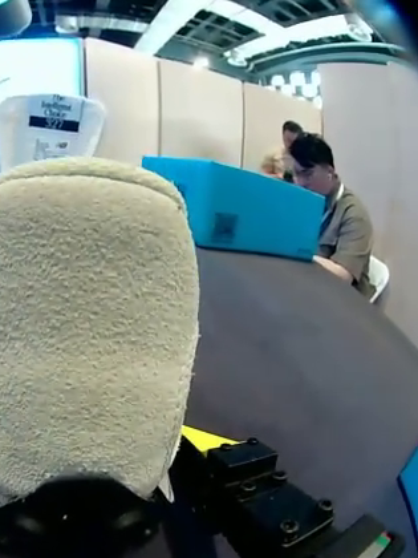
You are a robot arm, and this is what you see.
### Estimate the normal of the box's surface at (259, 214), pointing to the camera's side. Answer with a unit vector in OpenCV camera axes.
(0.46, 0.43, -0.78)

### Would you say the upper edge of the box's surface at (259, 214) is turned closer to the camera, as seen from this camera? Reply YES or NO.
YES

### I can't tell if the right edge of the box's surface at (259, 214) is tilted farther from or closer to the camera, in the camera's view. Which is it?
farther

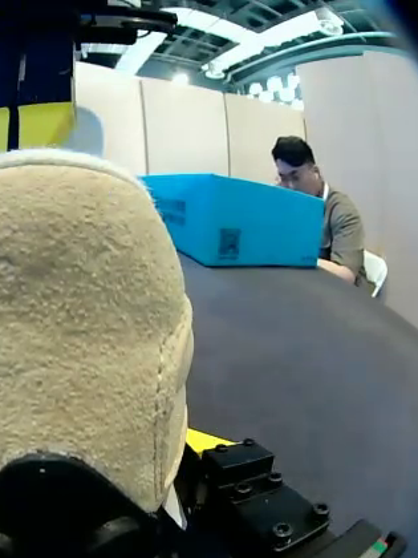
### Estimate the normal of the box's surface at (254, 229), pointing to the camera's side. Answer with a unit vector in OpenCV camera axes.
(0.52, 0.32, -0.79)

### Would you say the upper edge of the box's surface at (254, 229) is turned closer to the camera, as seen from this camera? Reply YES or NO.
YES

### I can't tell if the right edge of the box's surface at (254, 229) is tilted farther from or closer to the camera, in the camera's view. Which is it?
farther

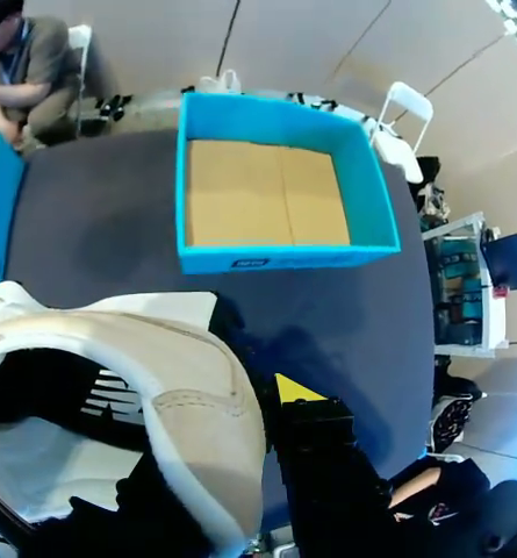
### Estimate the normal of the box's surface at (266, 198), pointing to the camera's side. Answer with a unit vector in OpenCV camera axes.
(0.29, -0.15, -0.95)

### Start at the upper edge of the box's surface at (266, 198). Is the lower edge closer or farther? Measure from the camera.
closer

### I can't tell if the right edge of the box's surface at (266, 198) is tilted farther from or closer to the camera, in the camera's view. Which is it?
farther

